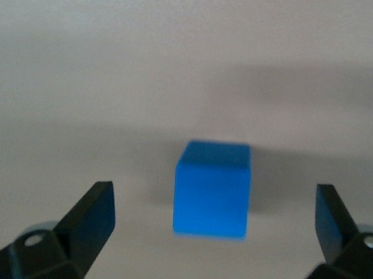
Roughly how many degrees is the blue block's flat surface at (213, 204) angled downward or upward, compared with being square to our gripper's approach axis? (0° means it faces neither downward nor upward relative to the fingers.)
0°
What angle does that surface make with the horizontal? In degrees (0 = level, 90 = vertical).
1°
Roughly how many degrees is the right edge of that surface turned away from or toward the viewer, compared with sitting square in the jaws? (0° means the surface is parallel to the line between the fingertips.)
1° toward
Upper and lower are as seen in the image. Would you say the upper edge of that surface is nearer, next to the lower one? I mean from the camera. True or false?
true
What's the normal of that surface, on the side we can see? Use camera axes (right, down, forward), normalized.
[-0.16, 0.31, -0.94]
